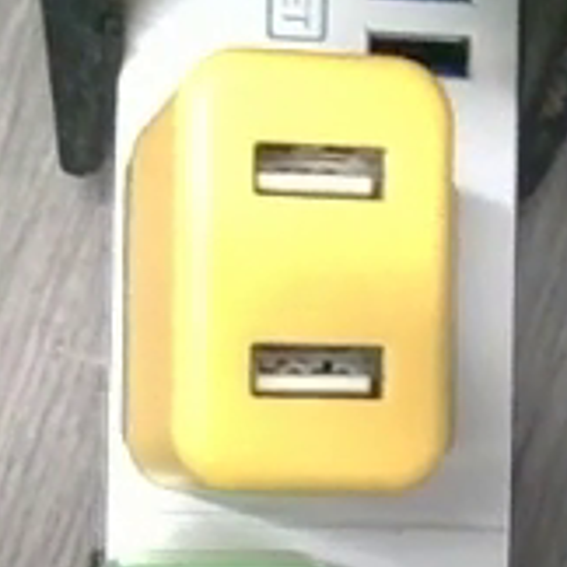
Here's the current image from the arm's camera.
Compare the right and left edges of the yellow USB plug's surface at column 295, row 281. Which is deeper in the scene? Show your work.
Normal (right, down, forward): (0.17, -0.12, -0.98)
Result: right
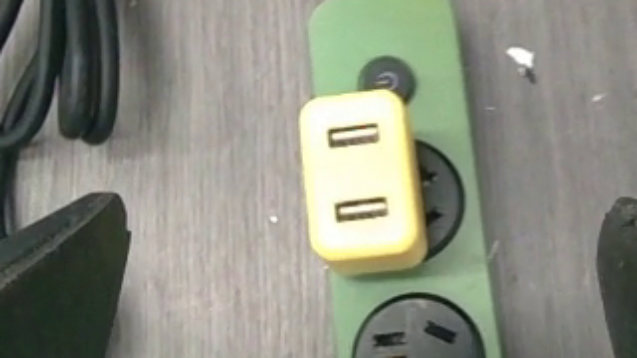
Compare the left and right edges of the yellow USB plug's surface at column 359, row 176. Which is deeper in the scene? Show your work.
Normal (right, down, forward): (-0.19, -0.16, -0.97)
Result: left
